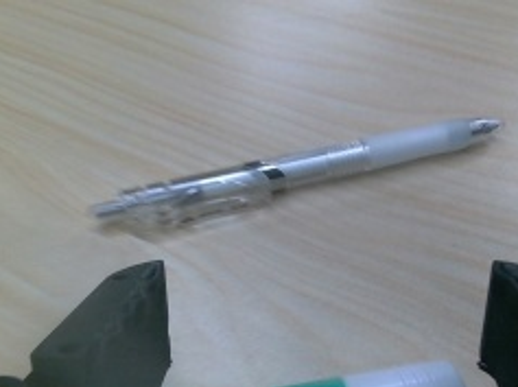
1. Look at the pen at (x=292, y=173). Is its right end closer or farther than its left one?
Farther
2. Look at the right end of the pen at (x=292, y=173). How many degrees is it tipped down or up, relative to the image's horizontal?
Up by 14°
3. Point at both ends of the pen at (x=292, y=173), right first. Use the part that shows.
(x=499, y=123) and (x=94, y=222)
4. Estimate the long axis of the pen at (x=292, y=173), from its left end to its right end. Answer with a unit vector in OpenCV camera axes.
x=0.97, y=-0.24, z=0.09
